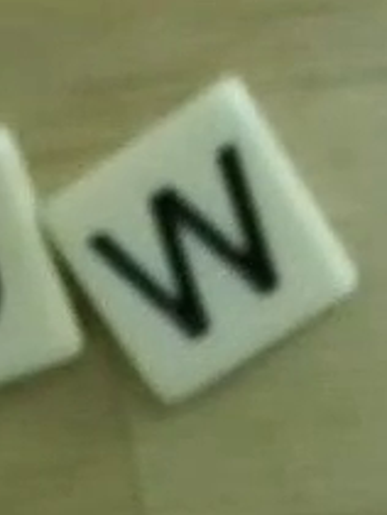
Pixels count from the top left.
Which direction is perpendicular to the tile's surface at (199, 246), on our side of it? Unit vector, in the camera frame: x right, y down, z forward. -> x=-0.09, y=0.20, z=-0.98
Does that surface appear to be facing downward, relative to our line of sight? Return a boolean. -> True
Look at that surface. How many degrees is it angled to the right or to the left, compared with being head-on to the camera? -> Left by 5°.
